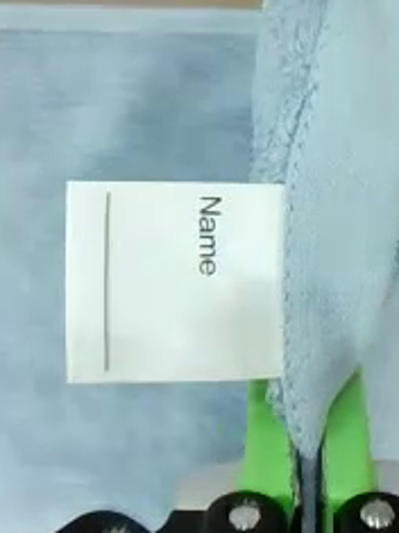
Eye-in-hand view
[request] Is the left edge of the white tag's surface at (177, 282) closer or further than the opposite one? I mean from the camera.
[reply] Closer.
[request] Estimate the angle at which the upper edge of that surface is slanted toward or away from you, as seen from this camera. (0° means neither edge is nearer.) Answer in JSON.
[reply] {"direction": "toward", "degrees": 6}
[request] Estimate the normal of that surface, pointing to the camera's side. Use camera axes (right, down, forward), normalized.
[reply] [0.19, 0.08, -0.98]
